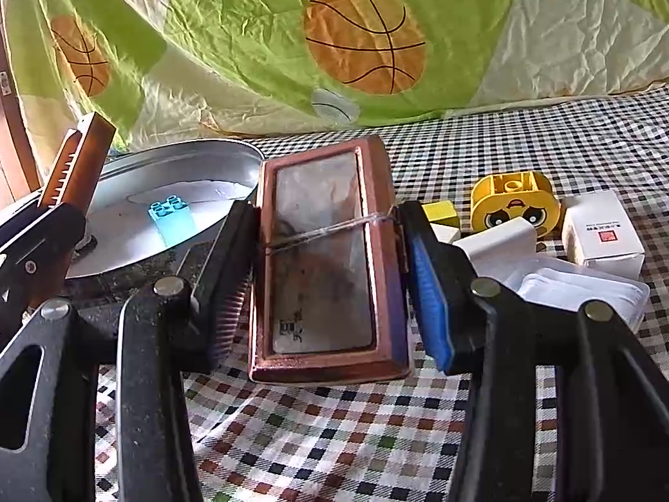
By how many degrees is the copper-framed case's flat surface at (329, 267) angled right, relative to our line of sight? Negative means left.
-19
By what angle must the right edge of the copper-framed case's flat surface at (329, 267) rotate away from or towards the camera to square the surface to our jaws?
Turn it 18 degrees away from the camera
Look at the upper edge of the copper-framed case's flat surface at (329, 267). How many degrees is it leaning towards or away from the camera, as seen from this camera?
20 degrees away from the camera
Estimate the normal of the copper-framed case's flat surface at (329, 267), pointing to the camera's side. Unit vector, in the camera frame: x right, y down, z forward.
[-0.29, -0.37, -0.88]
